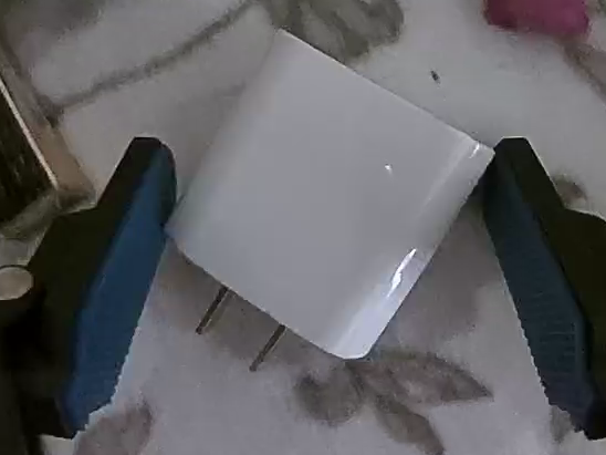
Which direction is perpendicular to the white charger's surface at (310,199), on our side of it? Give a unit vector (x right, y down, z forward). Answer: [-0.30, 0.12, -0.95]
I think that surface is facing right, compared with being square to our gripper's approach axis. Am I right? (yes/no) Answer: no
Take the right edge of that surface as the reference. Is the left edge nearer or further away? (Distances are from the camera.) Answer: further away
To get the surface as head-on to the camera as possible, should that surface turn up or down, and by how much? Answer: turn it 5 degrees up
